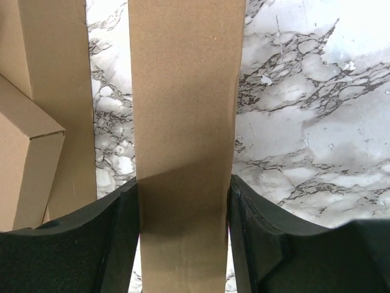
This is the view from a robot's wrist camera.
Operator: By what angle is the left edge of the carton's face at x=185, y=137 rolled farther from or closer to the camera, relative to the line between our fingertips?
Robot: farther by 5 degrees
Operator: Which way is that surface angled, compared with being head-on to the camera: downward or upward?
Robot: down
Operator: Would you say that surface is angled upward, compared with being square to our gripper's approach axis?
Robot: yep
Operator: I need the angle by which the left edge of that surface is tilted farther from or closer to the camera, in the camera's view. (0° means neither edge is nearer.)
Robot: farther by 7 degrees
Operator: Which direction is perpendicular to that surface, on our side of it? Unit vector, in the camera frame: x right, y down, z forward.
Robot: (-0.08, 0.23, -0.97)
